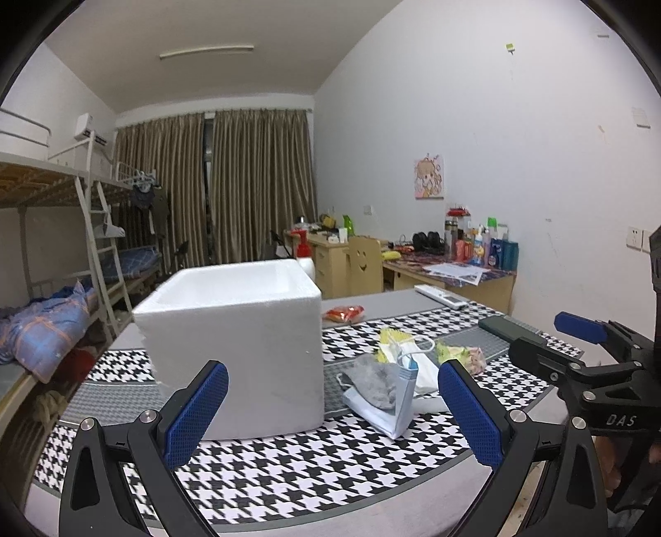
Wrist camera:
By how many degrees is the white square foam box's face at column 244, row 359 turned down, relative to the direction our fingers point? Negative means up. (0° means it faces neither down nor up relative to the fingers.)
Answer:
1
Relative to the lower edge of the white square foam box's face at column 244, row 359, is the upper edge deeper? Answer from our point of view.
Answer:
No
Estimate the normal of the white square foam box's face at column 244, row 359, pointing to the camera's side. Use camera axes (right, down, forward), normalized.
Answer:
[0.27, 0.20, -0.94]
